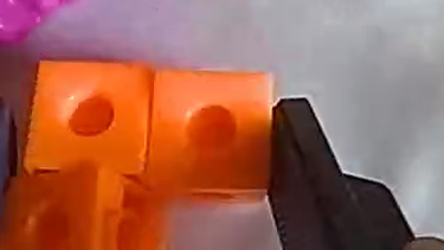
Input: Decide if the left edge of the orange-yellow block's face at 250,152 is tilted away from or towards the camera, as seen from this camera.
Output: Towards the camera.
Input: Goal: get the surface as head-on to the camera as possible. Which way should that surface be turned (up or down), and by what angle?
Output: Turn it 8 deg down.
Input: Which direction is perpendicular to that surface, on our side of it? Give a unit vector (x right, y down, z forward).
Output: [0.17, -0.17, -0.97]
